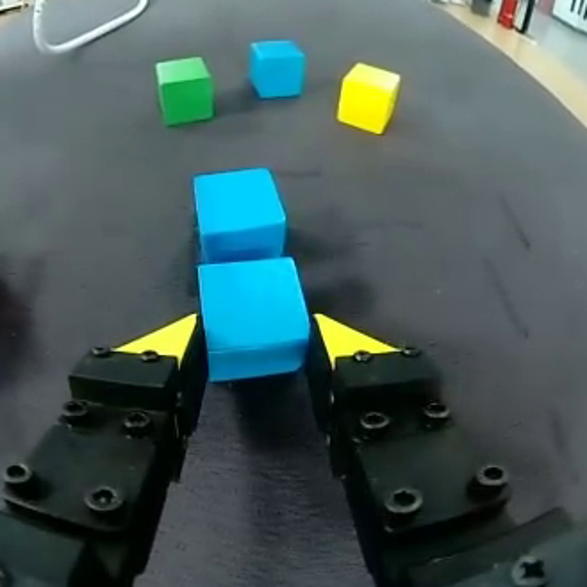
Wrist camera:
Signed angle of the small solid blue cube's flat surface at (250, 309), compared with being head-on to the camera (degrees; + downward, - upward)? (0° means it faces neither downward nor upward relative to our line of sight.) -29
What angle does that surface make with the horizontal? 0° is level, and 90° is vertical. 1°.
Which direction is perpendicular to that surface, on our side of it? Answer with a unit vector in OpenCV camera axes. x=0.10, y=-0.53, z=-0.84
